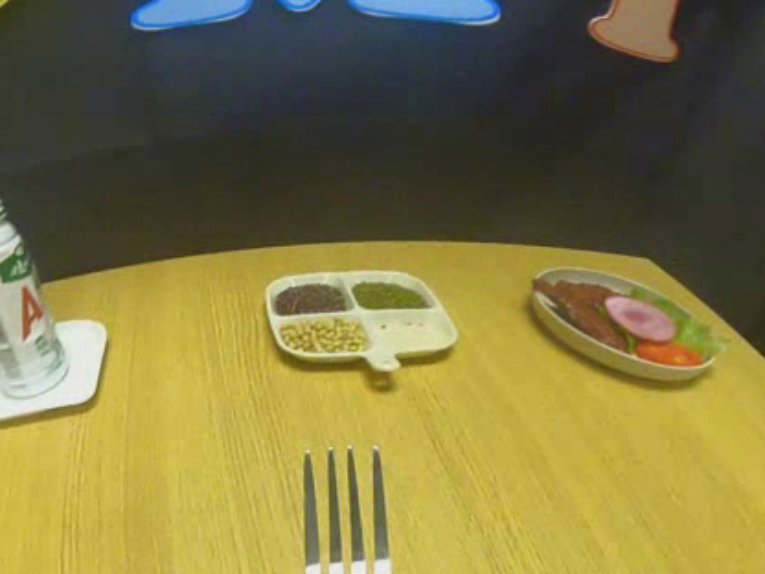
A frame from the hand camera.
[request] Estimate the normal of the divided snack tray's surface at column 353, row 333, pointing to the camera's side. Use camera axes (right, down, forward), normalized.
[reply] x=0.15, y=-0.90, z=-0.42
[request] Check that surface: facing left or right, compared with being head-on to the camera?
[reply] Right.
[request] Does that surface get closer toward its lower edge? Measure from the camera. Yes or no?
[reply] Yes.
